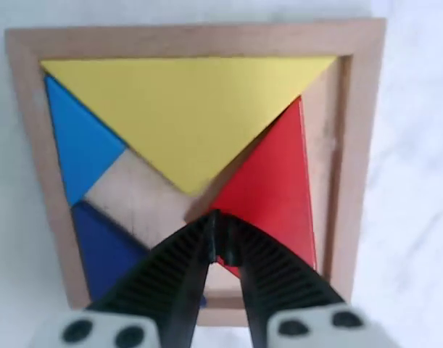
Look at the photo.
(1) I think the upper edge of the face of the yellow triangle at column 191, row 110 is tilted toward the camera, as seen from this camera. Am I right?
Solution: Yes
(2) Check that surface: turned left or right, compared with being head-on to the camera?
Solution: Left
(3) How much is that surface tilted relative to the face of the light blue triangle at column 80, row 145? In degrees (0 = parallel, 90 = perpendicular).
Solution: 0 deg
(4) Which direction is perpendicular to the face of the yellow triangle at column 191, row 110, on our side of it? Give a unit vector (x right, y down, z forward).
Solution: x=-0.12, y=0.36, z=-0.92
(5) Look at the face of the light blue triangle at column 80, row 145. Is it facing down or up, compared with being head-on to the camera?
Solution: Down
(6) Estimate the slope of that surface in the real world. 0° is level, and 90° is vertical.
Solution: 1 deg
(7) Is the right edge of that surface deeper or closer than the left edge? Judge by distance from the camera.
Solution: Closer
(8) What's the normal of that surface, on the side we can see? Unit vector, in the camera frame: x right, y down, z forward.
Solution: x=-0.11, y=0.36, z=-0.93
